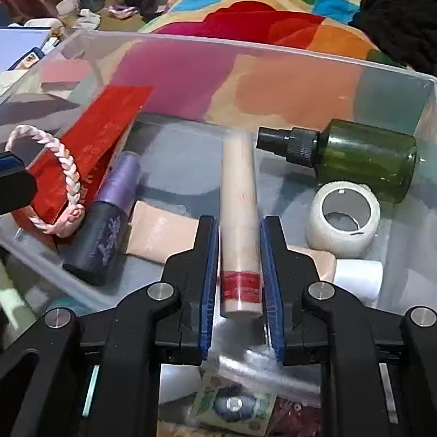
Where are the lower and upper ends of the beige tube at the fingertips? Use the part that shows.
[243, 320] and [235, 130]
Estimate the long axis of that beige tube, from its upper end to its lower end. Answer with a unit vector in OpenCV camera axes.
[0.00, 0.84, -0.55]
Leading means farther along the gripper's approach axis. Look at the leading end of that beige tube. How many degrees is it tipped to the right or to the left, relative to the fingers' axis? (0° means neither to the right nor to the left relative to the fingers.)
left by 2°
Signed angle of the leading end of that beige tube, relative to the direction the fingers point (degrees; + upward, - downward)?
29
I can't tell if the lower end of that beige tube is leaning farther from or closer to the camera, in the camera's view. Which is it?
closer
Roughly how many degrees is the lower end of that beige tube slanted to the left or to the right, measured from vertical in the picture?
right by 2°
